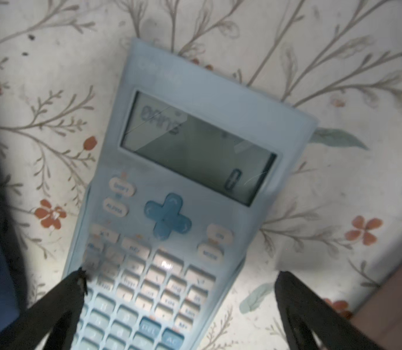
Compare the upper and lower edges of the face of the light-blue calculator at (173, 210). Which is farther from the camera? lower
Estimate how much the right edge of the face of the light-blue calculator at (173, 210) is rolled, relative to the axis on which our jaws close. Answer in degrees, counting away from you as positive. -8
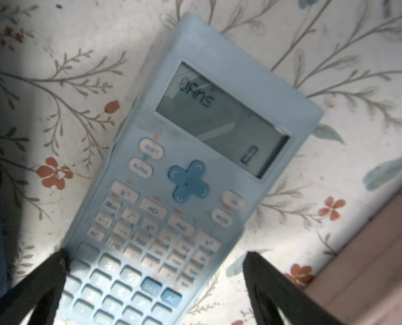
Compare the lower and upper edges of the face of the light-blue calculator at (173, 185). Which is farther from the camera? lower
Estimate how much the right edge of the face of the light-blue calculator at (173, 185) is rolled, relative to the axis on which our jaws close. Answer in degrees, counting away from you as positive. -1
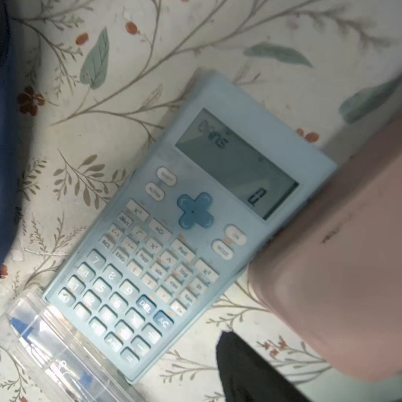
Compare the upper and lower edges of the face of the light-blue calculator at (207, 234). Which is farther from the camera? lower
